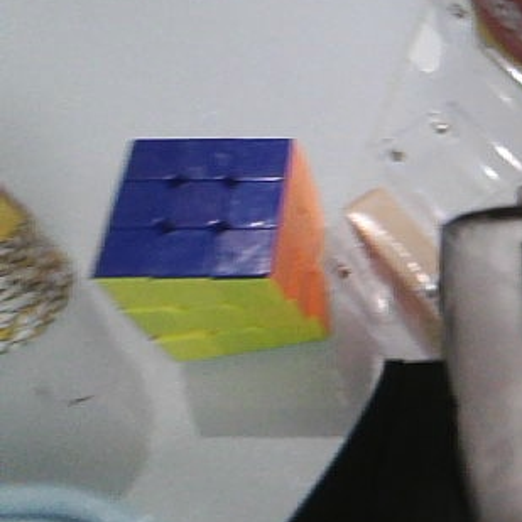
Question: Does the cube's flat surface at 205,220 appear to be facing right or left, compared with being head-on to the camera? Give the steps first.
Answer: Normal (right, down, forward): [-0.28, -0.49, -0.82]
Result: left

